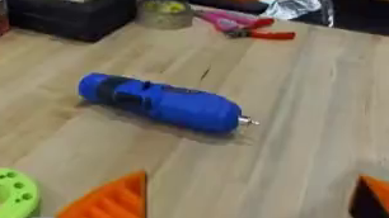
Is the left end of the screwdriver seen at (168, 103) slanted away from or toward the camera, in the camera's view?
Away
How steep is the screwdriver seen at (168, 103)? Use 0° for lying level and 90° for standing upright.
2°
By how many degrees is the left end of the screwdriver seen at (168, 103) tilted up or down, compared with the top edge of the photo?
13° up
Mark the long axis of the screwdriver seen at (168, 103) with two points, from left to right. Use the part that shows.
(79, 83) and (258, 124)
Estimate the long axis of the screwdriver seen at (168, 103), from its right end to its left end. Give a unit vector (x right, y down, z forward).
x=-0.93, y=-0.22, z=0.28
